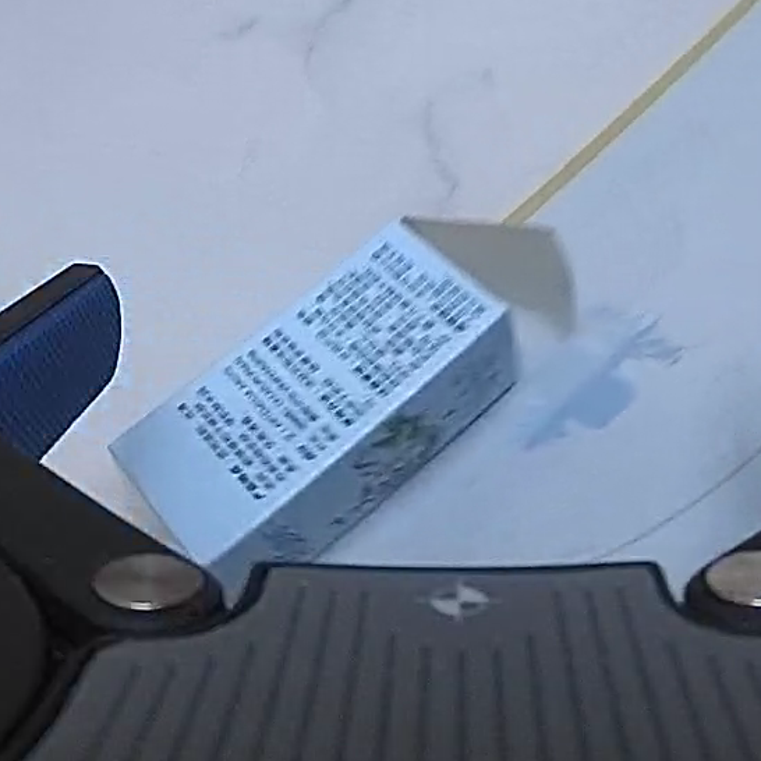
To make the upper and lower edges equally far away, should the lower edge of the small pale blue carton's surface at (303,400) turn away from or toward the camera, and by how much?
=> turn it 25° away from the camera
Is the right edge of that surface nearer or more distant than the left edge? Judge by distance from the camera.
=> nearer
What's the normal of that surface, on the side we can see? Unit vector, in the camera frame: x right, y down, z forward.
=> [-0.16, -0.42, -0.89]
